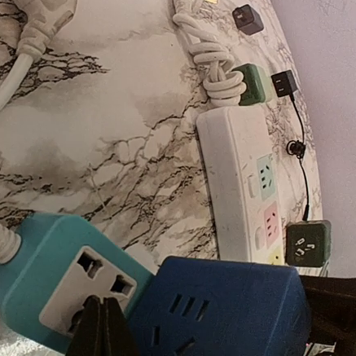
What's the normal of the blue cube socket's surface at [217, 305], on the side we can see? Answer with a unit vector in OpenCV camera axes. (-0.53, -0.68, -0.51)
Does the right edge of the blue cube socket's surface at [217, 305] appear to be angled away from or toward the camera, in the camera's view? toward
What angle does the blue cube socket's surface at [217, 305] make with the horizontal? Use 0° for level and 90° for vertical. 89 deg
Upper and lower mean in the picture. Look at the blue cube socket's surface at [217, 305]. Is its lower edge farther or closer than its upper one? closer
